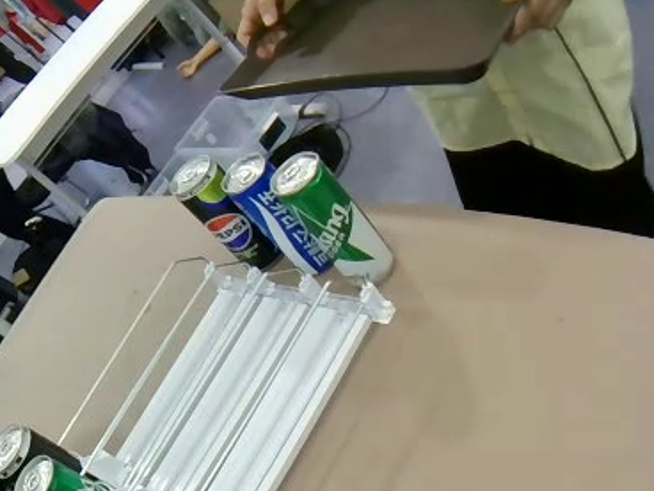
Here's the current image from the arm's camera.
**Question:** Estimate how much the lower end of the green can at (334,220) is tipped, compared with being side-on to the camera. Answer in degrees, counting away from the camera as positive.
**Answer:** 26

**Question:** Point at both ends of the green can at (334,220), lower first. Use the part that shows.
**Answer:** (383,279) and (284,163)

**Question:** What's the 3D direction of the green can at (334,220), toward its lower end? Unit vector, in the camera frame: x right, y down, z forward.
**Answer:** x=0.59, y=0.68, z=0.45

